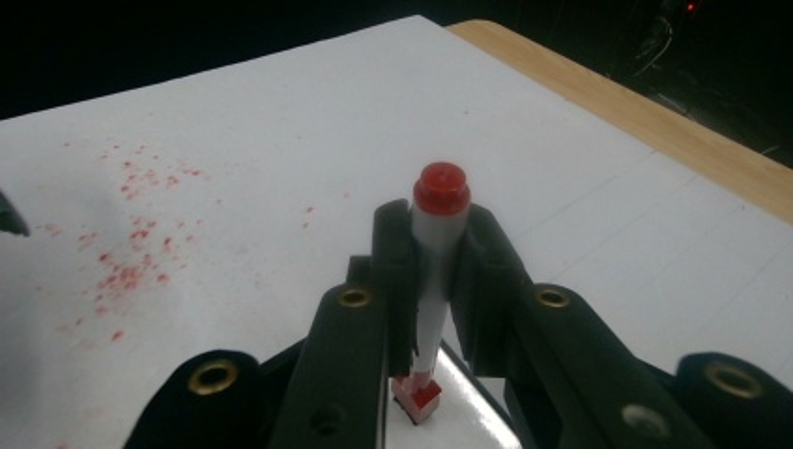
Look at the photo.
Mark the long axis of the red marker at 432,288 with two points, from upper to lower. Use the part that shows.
448,163 and 414,423
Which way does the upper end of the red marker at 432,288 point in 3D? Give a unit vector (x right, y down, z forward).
[0.04, -0.79, -0.61]
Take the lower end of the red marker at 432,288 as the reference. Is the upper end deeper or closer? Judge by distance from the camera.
closer
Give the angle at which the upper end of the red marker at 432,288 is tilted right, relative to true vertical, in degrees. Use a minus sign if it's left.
-3
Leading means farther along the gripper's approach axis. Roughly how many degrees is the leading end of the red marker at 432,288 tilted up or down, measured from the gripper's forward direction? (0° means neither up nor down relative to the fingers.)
down by 70 degrees
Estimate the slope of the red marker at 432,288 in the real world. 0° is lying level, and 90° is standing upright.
79 degrees
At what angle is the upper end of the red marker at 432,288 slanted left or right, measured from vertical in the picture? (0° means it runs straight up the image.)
right by 7 degrees
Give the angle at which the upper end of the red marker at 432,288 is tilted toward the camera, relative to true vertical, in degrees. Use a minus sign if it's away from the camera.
-11
